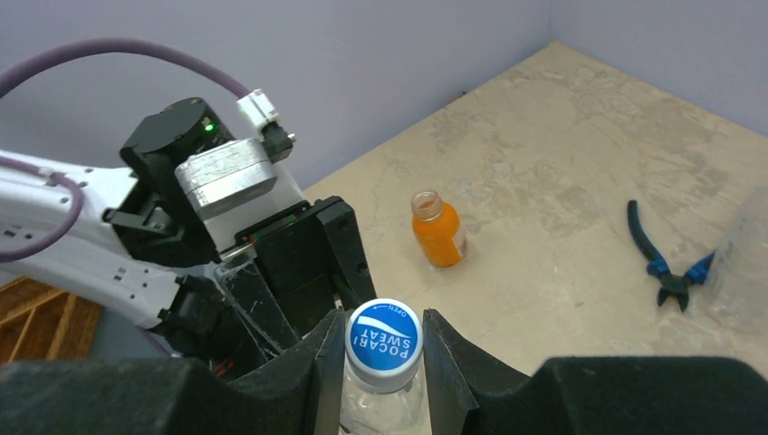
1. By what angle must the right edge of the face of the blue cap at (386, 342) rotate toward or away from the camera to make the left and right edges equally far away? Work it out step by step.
Normal (right, down, forward): (0.02, -0.45, -0.89)
Result: turn it toward the camera by 2 degrees
